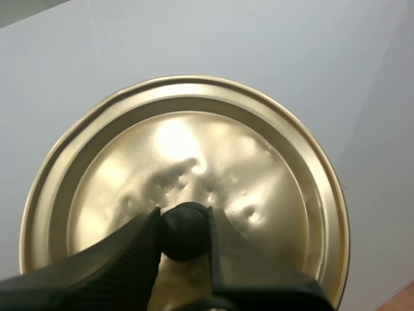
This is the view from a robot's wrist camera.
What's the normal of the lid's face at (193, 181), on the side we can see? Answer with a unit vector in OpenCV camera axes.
[-0.04, -0.16, -0.99]
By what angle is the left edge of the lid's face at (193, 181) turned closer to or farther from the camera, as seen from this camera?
5 degrees farther from the camera.
